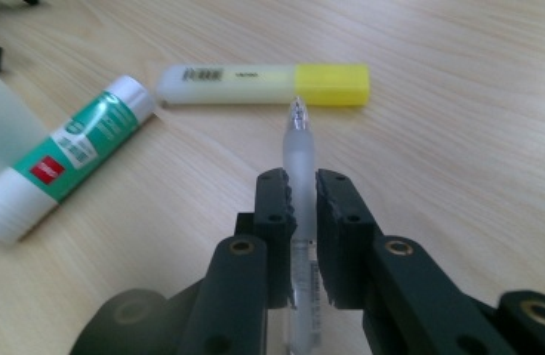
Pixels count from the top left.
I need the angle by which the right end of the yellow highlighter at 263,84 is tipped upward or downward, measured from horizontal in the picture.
0°

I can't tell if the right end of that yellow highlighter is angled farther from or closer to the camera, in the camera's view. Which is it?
Closer to the camera

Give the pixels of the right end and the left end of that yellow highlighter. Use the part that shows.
369,85 and 156,84

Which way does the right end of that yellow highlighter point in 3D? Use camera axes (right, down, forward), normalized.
(0.99, 0.04, -0.13)

